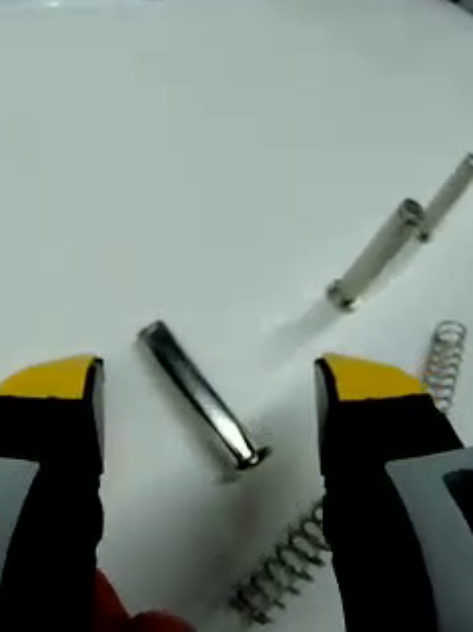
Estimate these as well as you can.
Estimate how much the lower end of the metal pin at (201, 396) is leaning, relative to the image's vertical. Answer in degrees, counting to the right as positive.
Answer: 38
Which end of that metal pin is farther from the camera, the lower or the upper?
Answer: Upper
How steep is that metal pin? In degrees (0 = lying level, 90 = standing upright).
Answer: 2 degrees
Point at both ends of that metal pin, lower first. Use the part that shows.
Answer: (257, 464) and (148, 326)
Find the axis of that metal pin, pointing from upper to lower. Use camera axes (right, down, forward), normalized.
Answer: (0.62, 0.75, -0.24)
